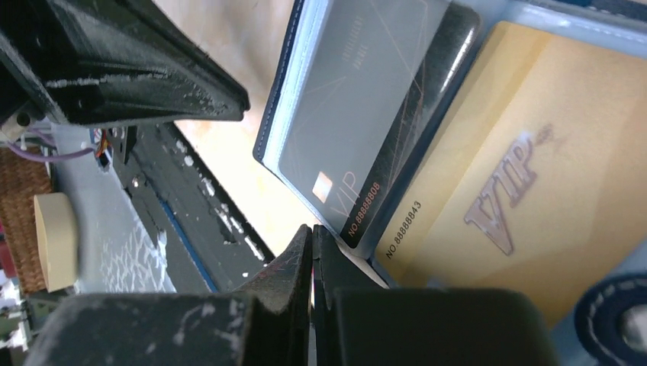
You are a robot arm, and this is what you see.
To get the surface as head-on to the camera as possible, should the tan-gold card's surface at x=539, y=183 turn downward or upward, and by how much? turn it upward by 7 degrees
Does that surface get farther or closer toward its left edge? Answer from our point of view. farther
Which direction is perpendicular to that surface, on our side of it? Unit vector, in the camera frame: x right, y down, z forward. [-0.70, 0.11, -0.70]
